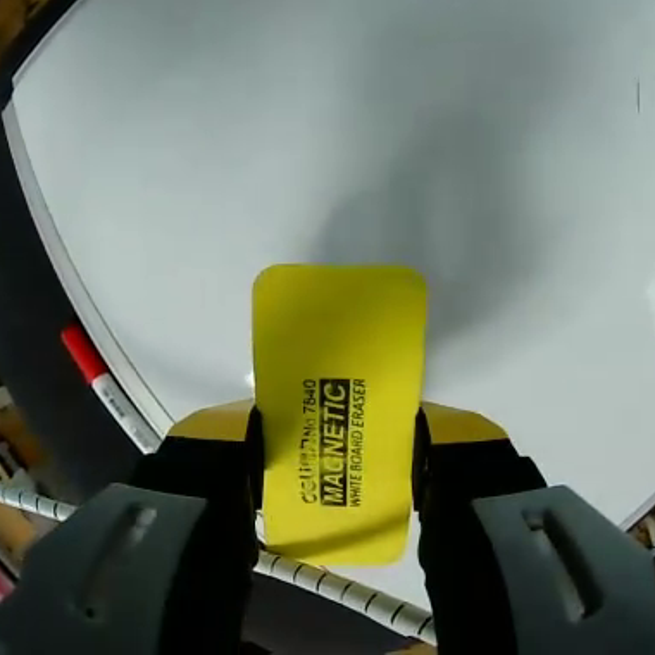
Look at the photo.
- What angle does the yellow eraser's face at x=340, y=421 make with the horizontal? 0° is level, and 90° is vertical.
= 8°
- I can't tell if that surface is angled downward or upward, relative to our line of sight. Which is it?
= down
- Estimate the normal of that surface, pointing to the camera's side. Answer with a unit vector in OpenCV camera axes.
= (-0.03, 0.12, -0.99)
